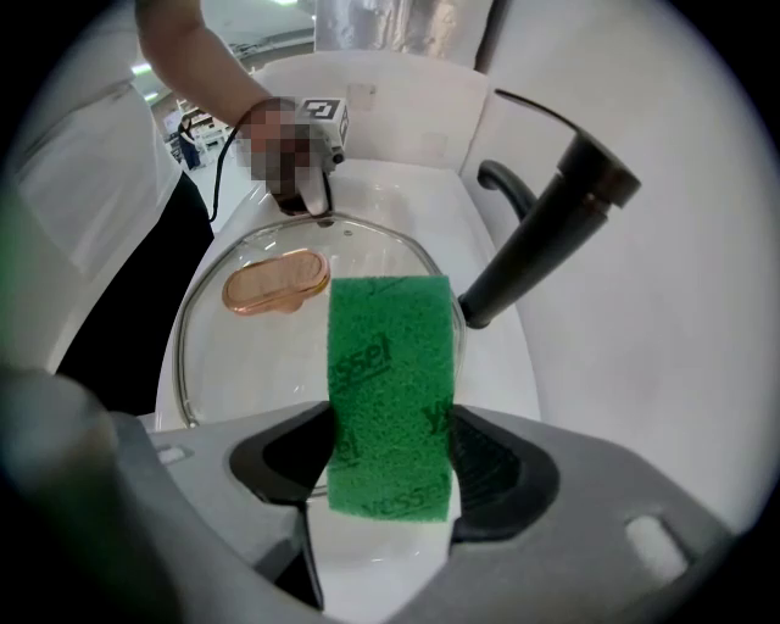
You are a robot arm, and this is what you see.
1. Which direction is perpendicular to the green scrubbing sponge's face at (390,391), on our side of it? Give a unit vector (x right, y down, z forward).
(-0.02, -0.23, -0.97)
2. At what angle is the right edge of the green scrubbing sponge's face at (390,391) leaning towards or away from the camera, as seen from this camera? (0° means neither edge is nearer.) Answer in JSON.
{"direction": "towards", "degrees": 1}
